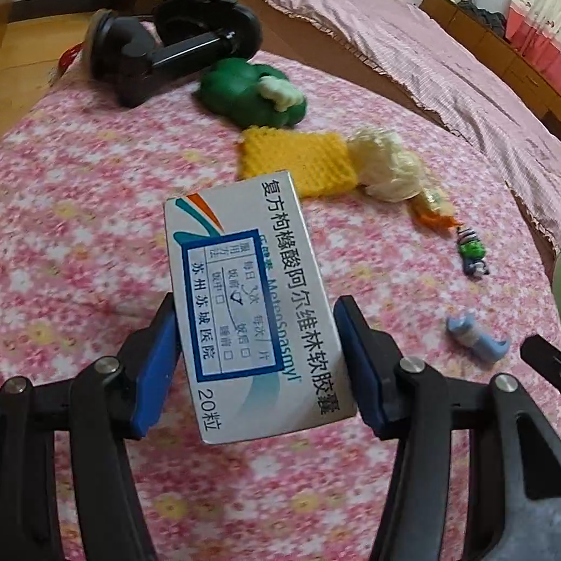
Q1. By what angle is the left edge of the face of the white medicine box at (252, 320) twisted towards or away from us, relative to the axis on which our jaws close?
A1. away by 5 degrees

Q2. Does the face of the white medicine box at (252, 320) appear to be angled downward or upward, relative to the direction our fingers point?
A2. up

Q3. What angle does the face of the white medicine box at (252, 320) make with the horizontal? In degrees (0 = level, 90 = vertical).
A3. 27 degrees

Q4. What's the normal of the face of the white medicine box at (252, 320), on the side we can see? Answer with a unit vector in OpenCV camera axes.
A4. [-0.03, -0.23, -0.97]

